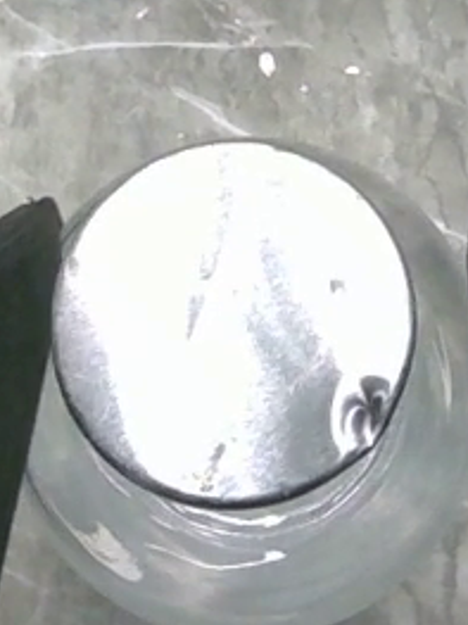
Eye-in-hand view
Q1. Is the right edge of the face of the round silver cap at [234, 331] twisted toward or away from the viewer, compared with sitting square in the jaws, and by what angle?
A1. 0°

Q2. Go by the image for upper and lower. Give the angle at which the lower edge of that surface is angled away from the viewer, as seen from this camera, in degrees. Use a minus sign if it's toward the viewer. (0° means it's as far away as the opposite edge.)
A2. -5

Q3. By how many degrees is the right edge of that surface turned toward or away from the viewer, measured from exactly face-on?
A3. toward the viewer by 4°

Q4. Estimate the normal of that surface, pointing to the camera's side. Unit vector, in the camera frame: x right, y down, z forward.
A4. [-0.06, -0.11, -0.99]

